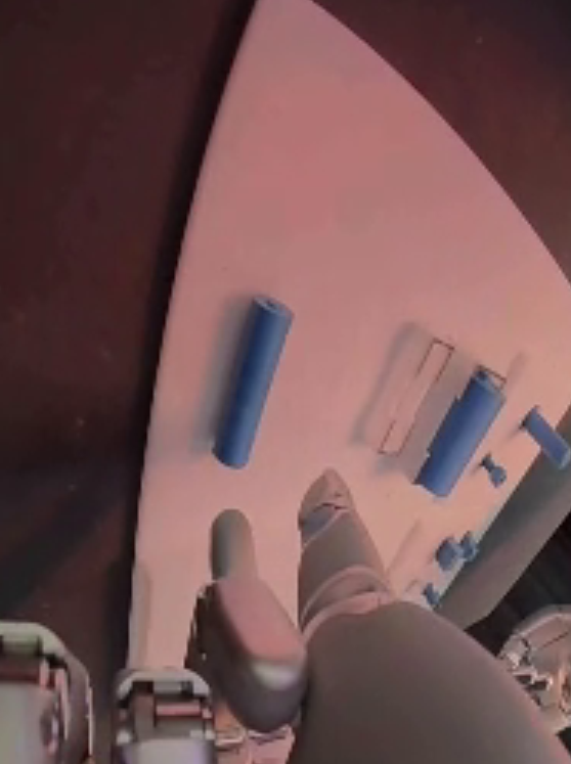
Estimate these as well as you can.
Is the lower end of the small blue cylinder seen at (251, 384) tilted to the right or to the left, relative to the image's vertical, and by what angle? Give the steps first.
Ends: lower (228, 466); upper (275, 301)
Result: 16° left

